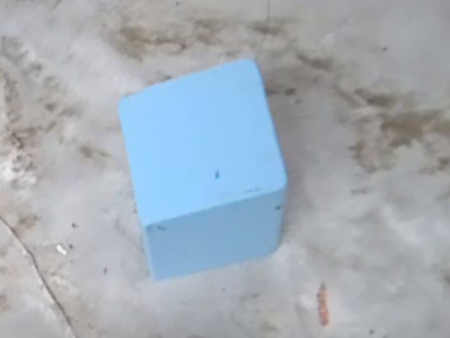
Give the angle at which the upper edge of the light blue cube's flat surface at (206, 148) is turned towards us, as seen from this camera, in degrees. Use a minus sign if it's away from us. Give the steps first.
Normal (right, down, forward): [-0.01, -0.43, -0.90]
Result: -27

